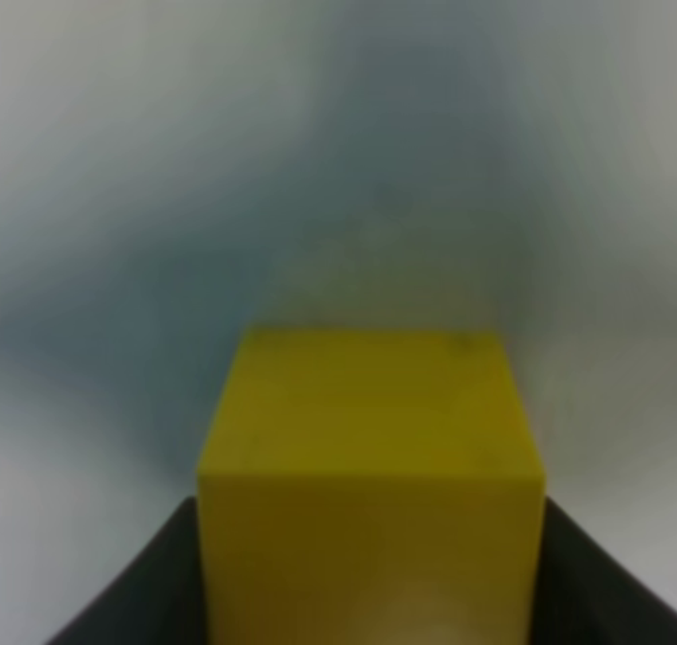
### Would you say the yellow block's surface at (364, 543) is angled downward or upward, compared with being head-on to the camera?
downward

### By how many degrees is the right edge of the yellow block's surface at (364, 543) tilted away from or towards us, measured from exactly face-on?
1° away from us

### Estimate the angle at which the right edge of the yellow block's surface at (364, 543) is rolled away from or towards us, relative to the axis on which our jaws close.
0°

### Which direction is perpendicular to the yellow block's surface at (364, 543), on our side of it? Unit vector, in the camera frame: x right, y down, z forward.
(-0.01, 0.28, -0.96)

